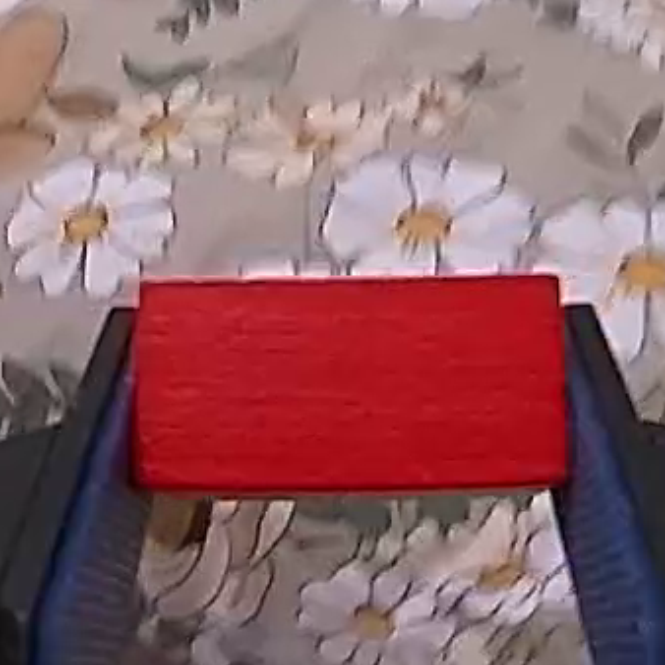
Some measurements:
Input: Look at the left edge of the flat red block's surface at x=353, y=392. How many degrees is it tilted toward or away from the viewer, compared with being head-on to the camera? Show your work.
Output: Normal (right, down, forward): [-0.02, -0.12, -0.99]
Result: 0°
